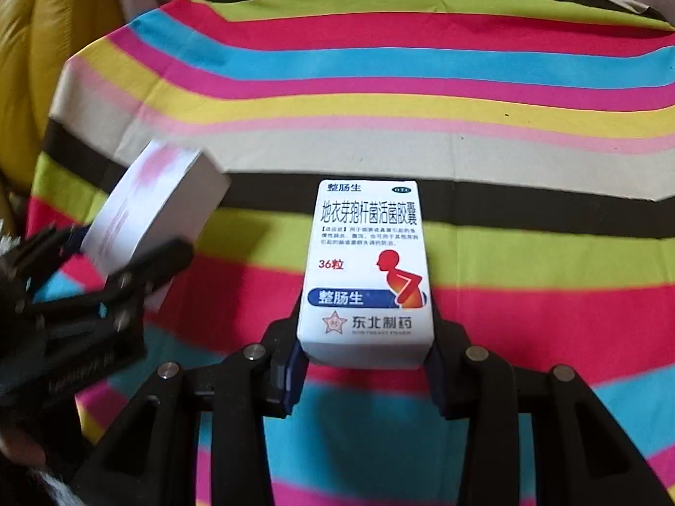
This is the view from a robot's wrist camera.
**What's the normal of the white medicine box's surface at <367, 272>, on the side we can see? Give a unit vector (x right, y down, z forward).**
[-0.08, -0.54, -0.83]

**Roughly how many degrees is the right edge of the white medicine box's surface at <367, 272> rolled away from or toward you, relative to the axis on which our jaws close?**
toward by 1 degree

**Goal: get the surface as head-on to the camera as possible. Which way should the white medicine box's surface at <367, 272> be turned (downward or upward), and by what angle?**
turn it down by 29 degrees

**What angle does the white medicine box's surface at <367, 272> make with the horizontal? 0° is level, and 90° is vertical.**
7 degrees

